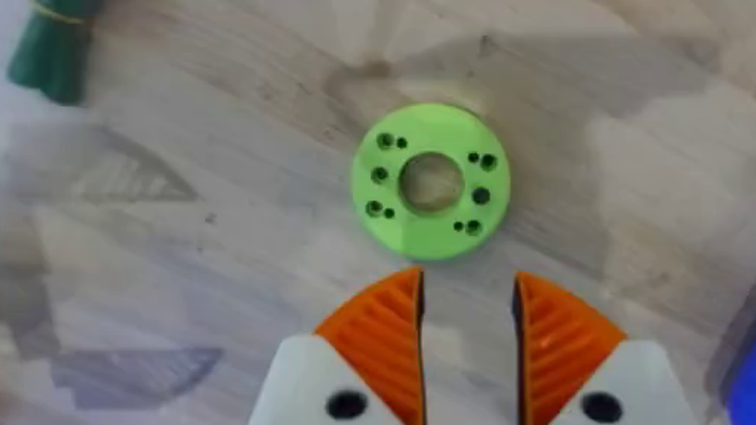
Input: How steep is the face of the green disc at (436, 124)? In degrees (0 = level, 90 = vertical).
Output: 2 degrees
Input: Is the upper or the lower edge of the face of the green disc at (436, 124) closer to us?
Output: the upper edge
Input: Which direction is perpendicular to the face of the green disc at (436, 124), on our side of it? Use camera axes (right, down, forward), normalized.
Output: [-0.14, 0.30, -0.94]
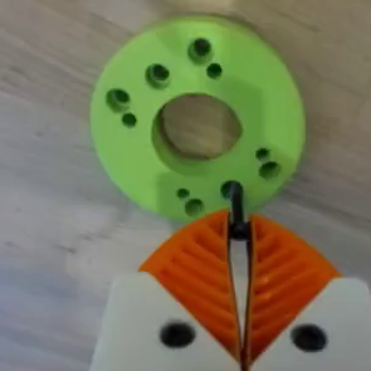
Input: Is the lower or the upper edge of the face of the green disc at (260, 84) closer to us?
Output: the upper edge
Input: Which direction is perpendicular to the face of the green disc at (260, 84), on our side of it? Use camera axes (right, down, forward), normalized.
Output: [-0.08, 0.47, -0.88]
